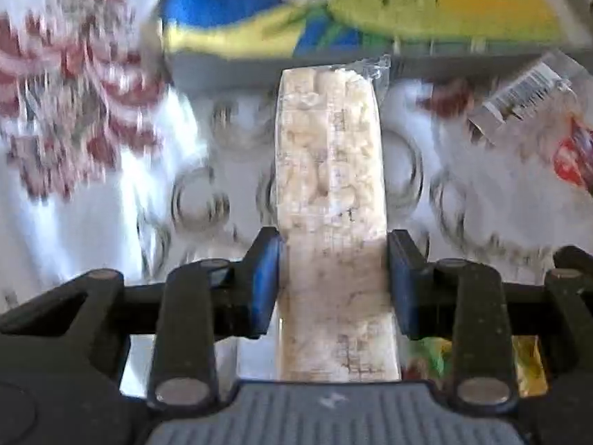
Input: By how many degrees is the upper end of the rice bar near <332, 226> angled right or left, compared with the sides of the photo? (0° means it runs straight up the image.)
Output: left by 3°
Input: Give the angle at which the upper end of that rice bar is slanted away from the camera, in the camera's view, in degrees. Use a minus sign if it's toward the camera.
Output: 33
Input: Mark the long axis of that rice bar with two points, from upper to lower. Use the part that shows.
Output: <324, 66> and <341, 385>
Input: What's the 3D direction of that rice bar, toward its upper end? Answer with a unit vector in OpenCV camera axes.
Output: [-0.01, -0.86, 0.50]
